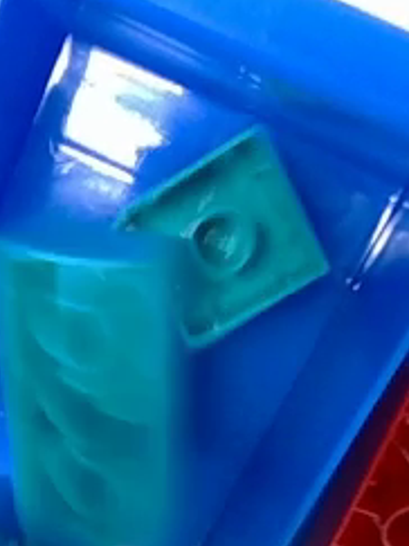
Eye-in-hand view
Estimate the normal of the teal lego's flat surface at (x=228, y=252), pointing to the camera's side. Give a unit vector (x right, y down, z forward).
[-0.04, 0.04, -1.00]
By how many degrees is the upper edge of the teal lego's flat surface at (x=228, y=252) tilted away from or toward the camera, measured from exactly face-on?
Toward the camera by 1 degree
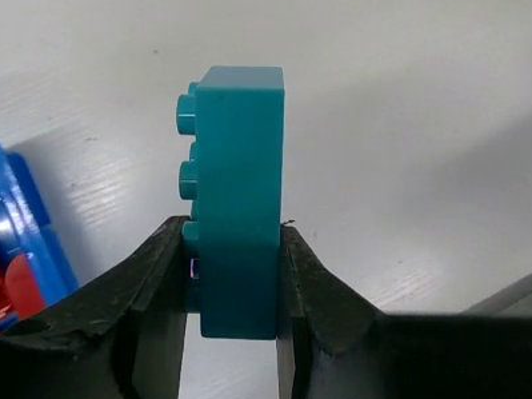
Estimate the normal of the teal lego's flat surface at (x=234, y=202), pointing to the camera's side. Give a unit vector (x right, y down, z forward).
[-0.04, 0.36, -0.93]
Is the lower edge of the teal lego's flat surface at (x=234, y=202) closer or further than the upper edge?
Further
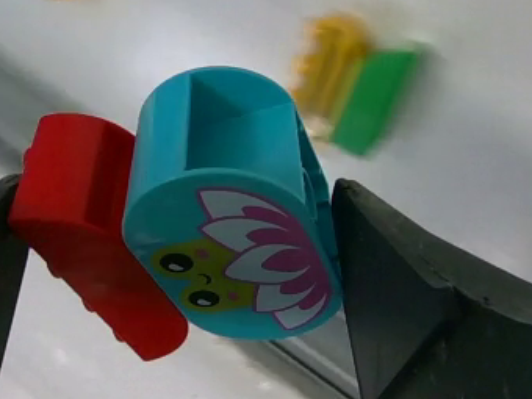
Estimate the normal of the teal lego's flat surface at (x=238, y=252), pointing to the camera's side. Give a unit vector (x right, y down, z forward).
[0.07, 0.76, -0.65]
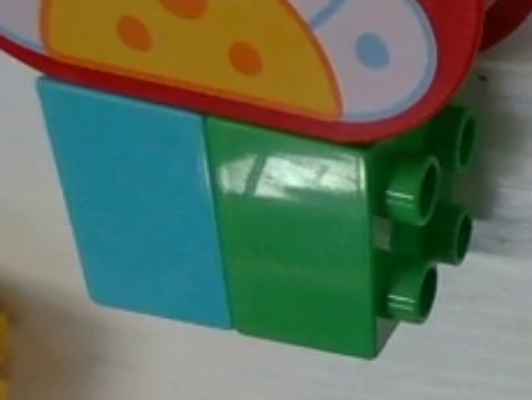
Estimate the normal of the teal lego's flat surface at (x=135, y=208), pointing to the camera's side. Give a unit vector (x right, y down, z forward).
[-0.45, 0.46, -0.76]
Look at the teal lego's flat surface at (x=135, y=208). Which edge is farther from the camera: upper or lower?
The lower edge
